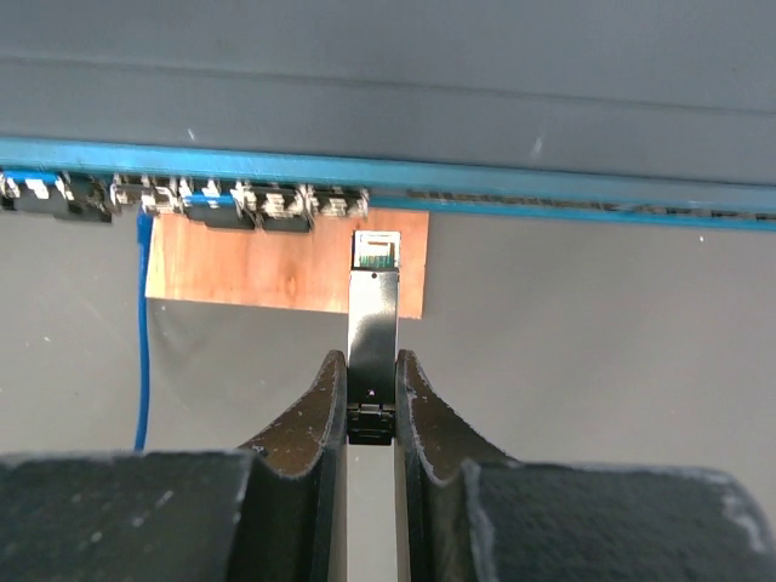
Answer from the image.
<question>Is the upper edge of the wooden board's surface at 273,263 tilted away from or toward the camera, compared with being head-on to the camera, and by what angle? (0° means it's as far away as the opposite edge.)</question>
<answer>6 degrees away</answer>
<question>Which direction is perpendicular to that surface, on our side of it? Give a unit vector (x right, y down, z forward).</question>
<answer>[0.10, -0.04, -0.99]</answer>
